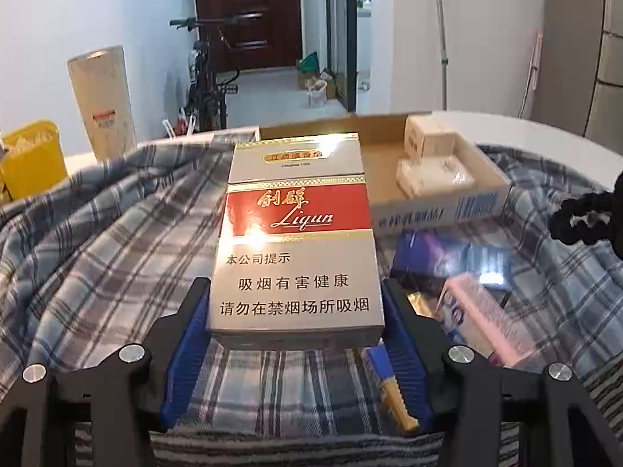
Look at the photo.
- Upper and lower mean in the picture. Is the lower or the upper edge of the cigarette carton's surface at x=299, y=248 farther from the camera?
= Upper
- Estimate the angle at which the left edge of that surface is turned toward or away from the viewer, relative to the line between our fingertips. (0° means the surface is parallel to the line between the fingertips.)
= Away by 6°
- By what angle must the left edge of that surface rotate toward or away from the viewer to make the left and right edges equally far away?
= Turn it toward the viewer by 6°
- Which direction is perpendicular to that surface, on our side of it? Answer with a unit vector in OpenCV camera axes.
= x=-0.06, y=-0.55, z=-0.84
